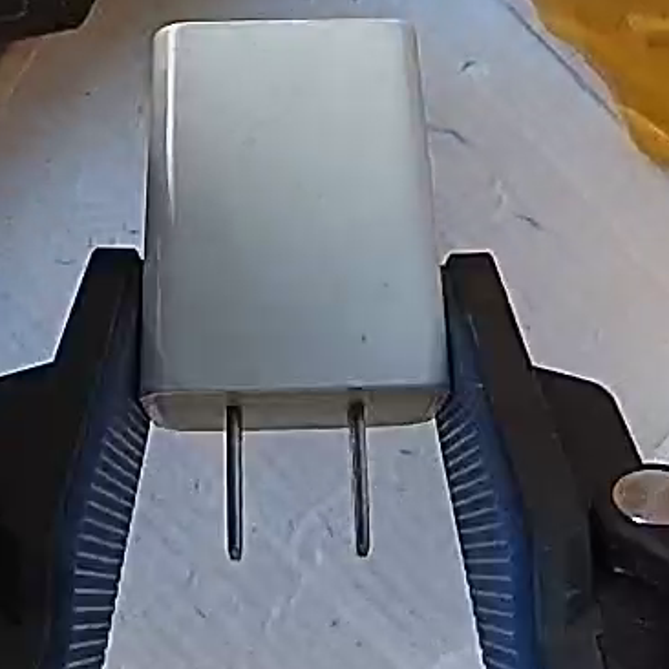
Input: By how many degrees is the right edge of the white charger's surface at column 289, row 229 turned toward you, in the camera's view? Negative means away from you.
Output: 3
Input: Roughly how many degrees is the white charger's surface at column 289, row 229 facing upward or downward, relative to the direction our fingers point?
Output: 44 degrees up
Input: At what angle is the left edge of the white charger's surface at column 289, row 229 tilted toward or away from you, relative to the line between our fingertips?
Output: 3 degrees away
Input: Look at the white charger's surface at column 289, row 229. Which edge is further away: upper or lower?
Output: upper
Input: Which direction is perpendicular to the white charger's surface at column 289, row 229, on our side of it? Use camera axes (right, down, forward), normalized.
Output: x=-0.01, y=-0.21, z=-0.98
